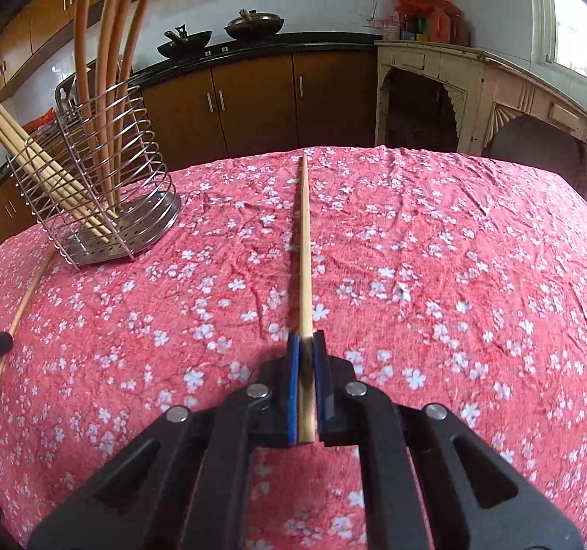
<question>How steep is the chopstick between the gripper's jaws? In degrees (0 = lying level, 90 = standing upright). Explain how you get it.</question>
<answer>Ends: lower (x=307, y=442); upper (x=304, y=154)
Axis, upper to lower (right, down, forward): (-0.02, 0.77, -0.64)
Up: (-0.08, -0.64, -0.77)
Result: 0°</answer>
